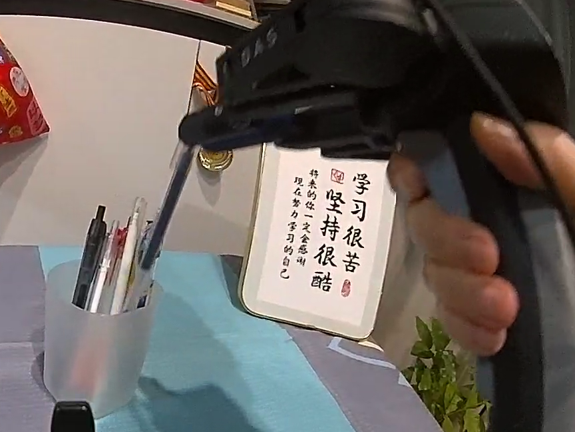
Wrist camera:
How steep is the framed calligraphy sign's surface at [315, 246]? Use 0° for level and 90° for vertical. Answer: 65°.
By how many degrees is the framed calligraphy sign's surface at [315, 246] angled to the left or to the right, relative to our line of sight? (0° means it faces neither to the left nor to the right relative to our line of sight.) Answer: 27° right.
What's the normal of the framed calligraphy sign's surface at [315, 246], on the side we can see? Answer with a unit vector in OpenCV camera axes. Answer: [0.39, -0.08, -0.92]
